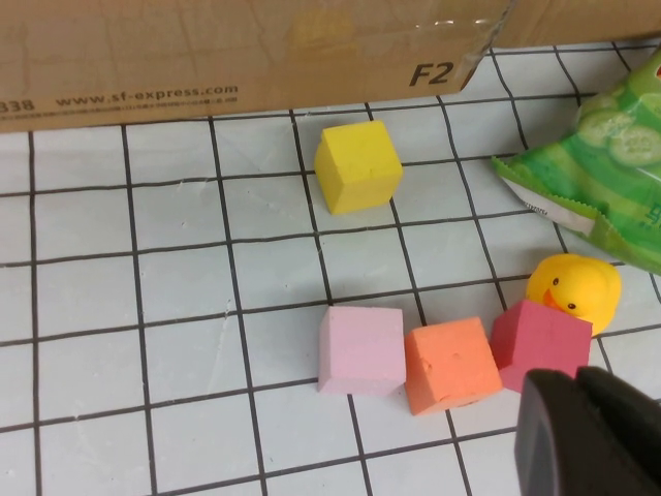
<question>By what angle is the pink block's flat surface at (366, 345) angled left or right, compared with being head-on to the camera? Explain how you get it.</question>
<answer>Normal (right, down, forward): (0.19, -0.42, -0.89)
Result: 15 deg right</answer>
